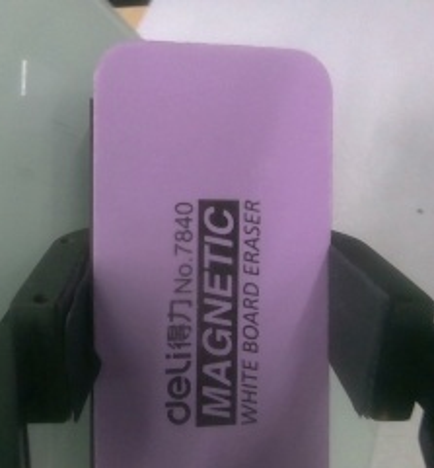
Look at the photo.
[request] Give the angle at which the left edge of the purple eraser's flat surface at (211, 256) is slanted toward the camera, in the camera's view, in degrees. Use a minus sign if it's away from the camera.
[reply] 11
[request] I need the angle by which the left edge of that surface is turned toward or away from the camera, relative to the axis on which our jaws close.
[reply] Toward by 5°.
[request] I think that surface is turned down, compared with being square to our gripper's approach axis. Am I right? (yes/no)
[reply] No.
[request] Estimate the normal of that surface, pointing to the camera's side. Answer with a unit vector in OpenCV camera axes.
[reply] x=0.21, y=-0.02, z=-0.98
